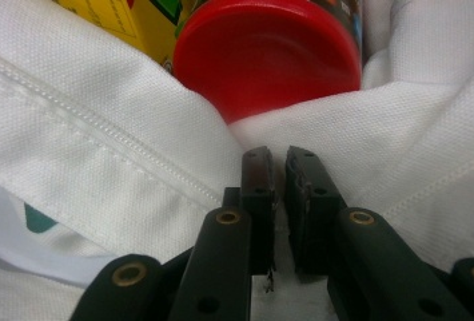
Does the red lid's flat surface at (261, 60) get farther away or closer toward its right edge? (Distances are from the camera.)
closer
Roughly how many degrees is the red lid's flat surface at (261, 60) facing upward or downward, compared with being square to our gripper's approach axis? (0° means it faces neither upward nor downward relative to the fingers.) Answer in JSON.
{"direction": "down", "degrees": 39}
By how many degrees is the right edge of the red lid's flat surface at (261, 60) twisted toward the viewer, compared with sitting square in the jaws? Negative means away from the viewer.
10
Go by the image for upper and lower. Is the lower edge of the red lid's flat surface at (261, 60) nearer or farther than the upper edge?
farther
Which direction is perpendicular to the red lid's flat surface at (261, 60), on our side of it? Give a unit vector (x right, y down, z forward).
(-0.19, 0.83, -0.53)
